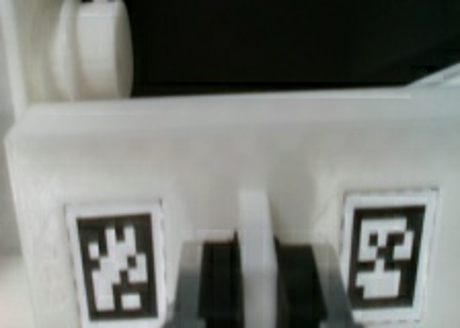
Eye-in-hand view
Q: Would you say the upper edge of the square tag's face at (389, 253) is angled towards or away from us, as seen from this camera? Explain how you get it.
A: Normal (right, down, forward): (0.02, 0.41, -0.91)
Result: Towards
